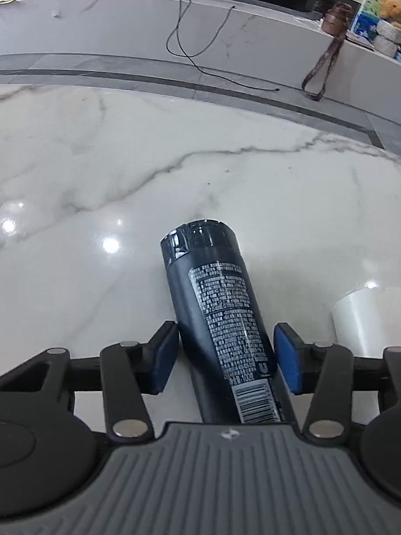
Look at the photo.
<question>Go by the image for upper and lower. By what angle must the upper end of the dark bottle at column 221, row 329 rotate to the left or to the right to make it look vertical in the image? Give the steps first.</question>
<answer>Ends: upper column 192, row 221; lower column 252, row 435
Result: turn it 15° to the right</answer>
